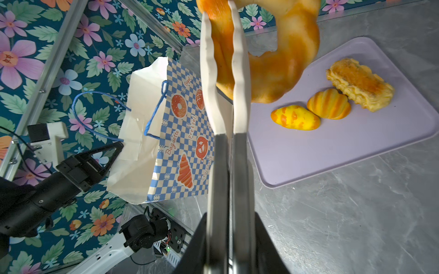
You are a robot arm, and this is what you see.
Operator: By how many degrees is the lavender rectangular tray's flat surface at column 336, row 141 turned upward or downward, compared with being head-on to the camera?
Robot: 11 deg upward.
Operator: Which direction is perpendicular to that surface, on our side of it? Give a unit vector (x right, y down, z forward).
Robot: (-0.55, -0.22, -0.80)
